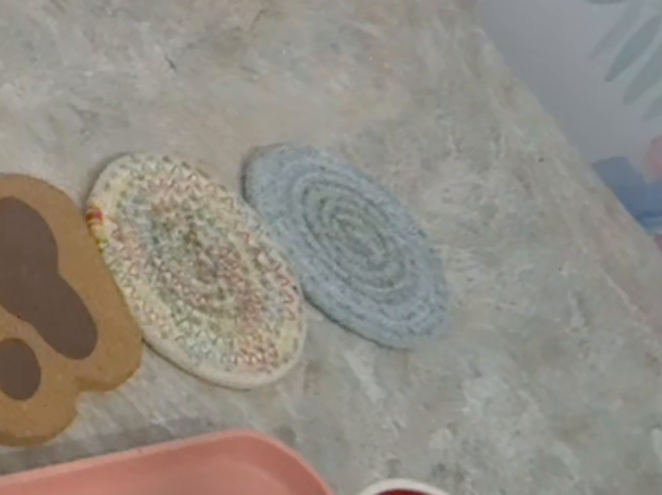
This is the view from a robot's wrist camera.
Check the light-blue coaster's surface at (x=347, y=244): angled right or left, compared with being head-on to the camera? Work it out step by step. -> Normal (right, down, forward): x=0.64, y=-0.56, z=-0.53
Result: right
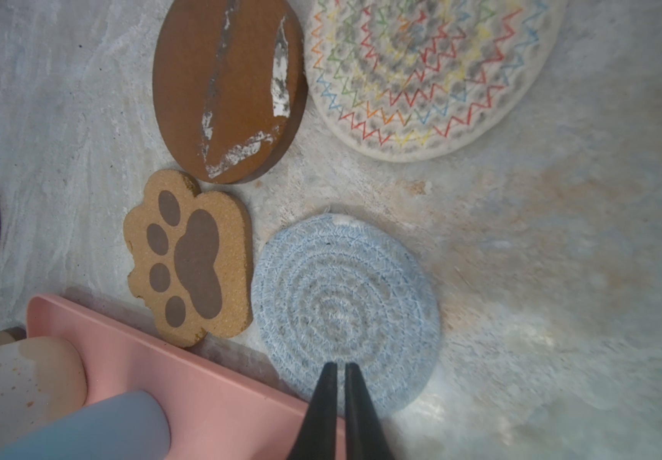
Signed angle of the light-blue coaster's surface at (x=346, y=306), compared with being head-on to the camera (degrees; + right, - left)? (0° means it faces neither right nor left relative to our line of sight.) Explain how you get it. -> Normal (right, down, forward): x=-0.49, y=0.09, z=-0.87
Result: -27
